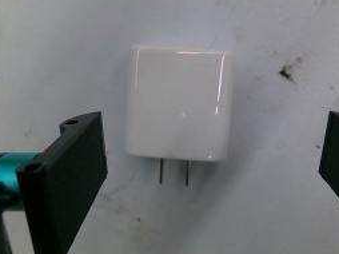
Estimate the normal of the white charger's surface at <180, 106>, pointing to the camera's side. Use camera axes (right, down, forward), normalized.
x=-0.10, y=0.08, z=-0.99

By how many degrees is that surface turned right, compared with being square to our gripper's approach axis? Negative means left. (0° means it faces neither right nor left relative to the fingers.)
-2

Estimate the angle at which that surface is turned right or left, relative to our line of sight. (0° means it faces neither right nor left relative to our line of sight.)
Left by 4 degrees.

